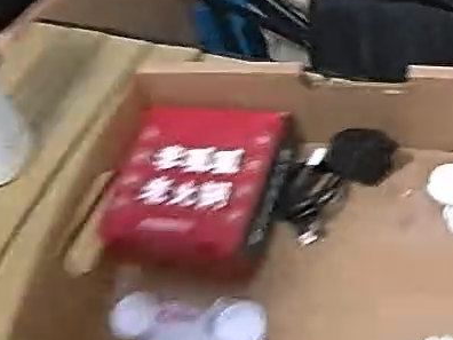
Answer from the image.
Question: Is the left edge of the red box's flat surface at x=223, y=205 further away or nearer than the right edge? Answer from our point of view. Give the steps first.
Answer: Normal (right, down, forward): x=-0.33, y=-0.58, z=-0.75
Result: further away

